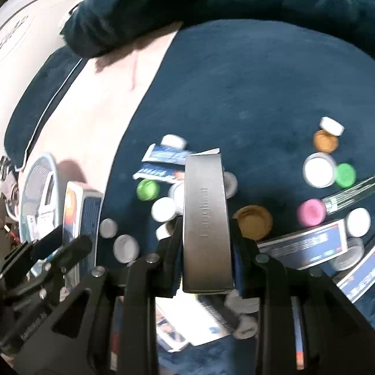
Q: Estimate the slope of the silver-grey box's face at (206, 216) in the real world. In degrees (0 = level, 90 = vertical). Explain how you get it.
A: Normal (right, down, forward): x=-0.17, y=-0.53, z=-0.83
Up: x=-0.40, y=-0.20, z=-0.90
Result: 24 degrees
